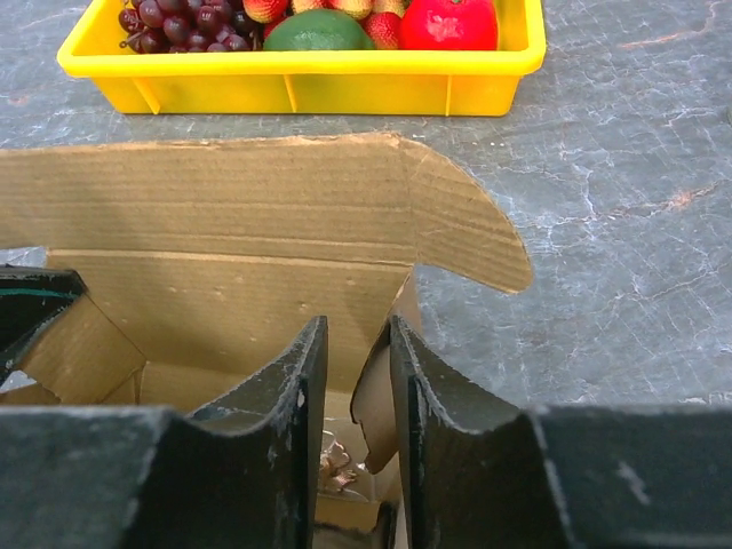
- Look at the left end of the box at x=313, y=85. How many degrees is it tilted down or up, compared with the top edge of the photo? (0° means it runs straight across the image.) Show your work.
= Ends: left x=64, y=84; right x=539, y=88
Result: 0°
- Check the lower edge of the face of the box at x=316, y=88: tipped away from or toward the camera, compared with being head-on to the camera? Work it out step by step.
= Normal (right, down, forward): (-0.10, 0.95, -0.30)
Result: Away
